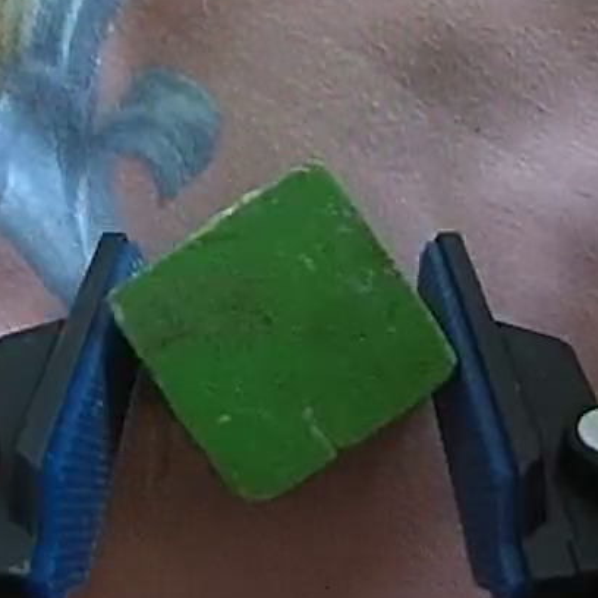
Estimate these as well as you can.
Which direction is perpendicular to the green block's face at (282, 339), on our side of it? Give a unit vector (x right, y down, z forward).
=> (0.05, 0.04, -1.00)
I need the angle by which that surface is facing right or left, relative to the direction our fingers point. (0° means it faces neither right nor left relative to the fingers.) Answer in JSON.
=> {"direction": "right", "degrees": 1}
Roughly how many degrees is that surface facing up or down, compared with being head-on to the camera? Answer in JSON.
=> {"direction": "down", "degrees": 5}
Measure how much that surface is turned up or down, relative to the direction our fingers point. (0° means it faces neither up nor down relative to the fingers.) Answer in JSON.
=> {"direction": "up", "degrees": 29}
